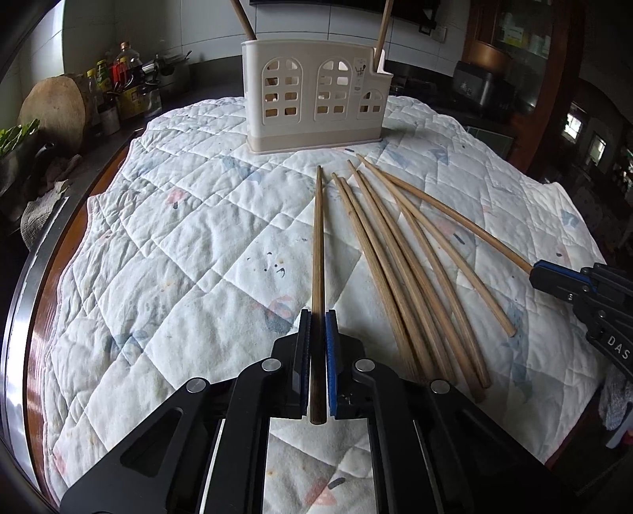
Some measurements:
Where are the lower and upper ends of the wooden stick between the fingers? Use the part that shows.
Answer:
[318, 424] and [319, 166]
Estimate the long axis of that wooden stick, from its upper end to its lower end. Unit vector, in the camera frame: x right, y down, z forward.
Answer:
[-0.01, 0.67, -0.74]
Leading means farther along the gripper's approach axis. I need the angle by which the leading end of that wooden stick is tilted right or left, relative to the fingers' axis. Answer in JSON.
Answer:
{"direction": "none", "degrees": 0}
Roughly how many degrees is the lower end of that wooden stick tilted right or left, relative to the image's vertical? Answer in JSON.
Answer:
{"direction": "none", "degrees": 0}
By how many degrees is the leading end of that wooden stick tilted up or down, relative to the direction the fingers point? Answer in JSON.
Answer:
{"direction": "up", "degrees": 27}
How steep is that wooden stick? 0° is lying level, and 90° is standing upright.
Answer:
8 deg
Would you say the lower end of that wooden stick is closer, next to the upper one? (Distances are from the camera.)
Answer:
yep
